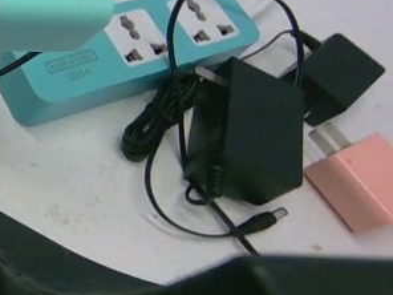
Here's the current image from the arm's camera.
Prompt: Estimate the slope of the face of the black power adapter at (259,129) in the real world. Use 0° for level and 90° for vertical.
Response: 3 degrees

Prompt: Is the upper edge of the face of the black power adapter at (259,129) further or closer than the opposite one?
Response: further

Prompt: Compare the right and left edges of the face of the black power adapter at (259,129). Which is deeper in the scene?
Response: right

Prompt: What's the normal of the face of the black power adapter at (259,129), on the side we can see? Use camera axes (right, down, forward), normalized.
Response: (0.59, -0.43, -0.69)

